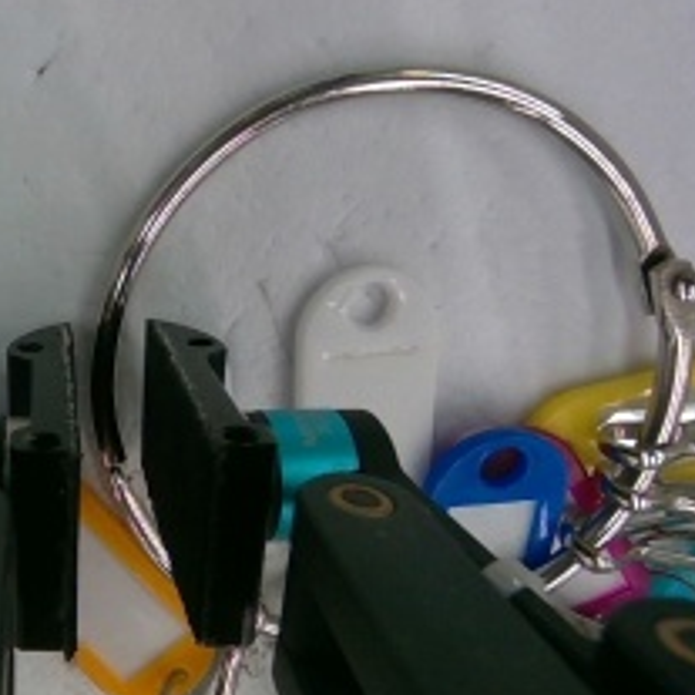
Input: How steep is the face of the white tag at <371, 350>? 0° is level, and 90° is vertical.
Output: 3°
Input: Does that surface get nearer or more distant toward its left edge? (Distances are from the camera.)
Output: nearer
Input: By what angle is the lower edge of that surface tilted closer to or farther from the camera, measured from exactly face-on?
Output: 15° farther
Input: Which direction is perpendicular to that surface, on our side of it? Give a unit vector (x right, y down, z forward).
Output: (0.45, 0.22, -0.87)
